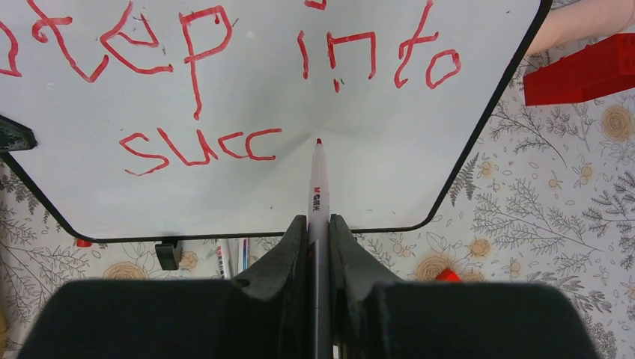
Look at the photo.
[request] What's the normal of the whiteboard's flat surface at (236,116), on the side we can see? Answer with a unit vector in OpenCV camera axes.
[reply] x=0.09, y=0.73, z=-0.68
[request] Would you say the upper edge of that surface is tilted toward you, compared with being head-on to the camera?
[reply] yep
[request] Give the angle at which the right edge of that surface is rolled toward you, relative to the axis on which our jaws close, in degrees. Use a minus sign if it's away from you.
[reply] -6
